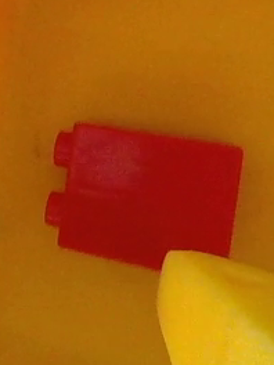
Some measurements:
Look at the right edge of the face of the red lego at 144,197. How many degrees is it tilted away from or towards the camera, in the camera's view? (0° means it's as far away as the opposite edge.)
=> 2 degrees towards
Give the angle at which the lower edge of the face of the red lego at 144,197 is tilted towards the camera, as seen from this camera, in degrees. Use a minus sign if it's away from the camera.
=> -12
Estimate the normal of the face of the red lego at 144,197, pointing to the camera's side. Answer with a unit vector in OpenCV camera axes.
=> (-0.04, 0.18, -0.98)
